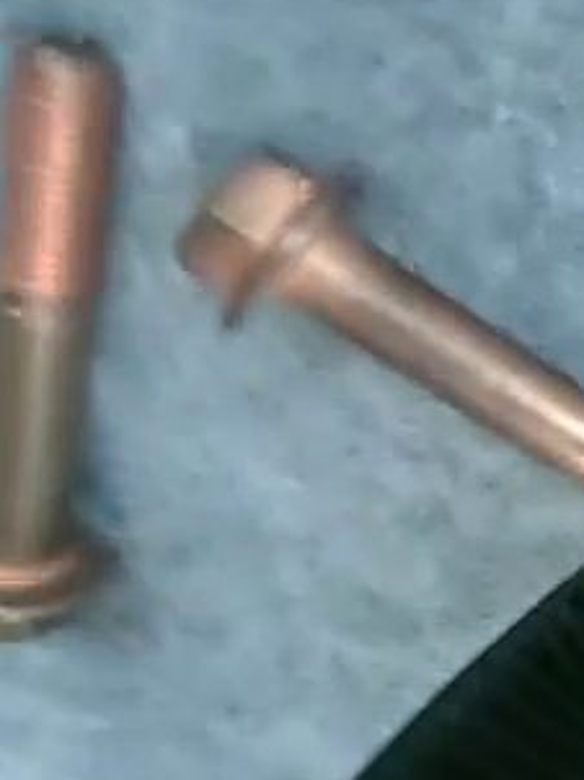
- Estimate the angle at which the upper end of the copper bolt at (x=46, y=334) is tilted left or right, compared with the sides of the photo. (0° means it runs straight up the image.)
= 3° right.
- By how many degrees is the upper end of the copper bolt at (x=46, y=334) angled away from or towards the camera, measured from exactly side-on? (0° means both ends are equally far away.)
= 32° towards.
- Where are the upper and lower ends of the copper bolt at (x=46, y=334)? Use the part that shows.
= (x=62, y=36) and (x=33, y=635)
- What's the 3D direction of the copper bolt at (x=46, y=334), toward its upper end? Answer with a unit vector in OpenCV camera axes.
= x=0.11, y=-0.84, z=-0.53
